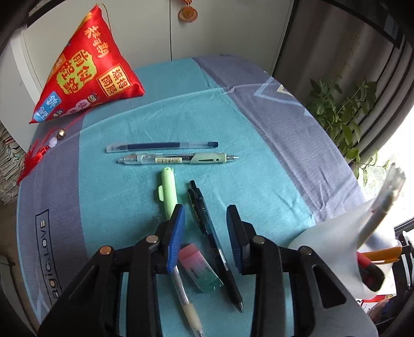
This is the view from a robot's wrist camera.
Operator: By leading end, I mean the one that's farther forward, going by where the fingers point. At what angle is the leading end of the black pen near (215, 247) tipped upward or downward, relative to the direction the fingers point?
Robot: up by 48°
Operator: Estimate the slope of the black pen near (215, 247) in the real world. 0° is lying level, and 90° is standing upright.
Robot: 1°
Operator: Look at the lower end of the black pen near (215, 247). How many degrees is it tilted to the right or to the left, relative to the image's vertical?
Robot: right by 22°
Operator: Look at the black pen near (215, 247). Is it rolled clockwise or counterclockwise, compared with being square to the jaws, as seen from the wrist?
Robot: CCW
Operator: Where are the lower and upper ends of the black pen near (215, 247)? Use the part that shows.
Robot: (242, 312) and (190, 180)
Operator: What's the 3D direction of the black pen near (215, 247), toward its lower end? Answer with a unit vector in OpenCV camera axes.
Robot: x=0.34, y=0.84, z=-0.43
